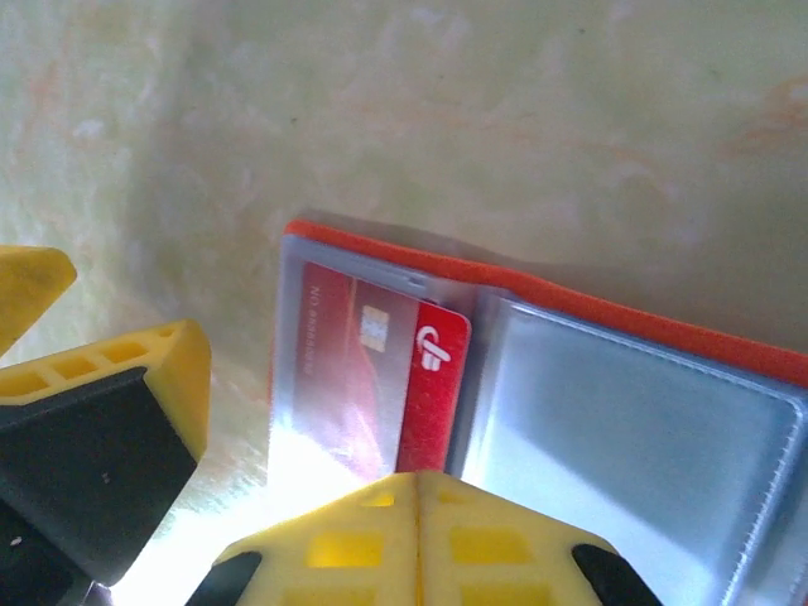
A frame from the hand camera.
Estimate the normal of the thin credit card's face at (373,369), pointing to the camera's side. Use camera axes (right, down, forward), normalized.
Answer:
(-0.61, 0.19, -0.77)
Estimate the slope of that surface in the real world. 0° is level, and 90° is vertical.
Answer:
3°
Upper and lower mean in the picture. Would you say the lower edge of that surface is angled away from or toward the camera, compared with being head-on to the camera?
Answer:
Away
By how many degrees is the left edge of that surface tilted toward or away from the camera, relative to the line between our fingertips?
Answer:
Away by 37°
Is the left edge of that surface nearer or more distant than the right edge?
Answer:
More distant
